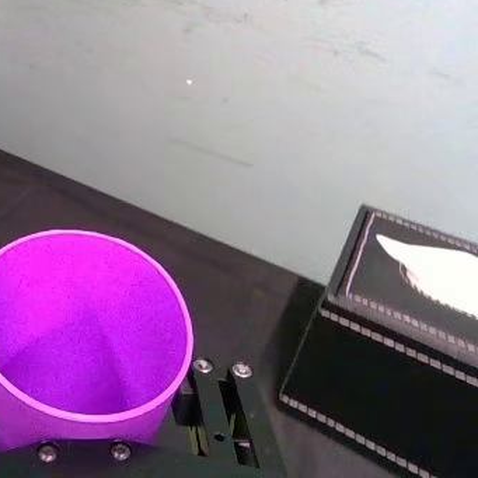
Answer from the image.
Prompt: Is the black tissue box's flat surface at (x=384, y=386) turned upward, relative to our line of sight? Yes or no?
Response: No.

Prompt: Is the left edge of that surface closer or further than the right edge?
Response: Further.

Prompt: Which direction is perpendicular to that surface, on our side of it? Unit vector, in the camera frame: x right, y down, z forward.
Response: [-0.32, 0.47, -0.82]

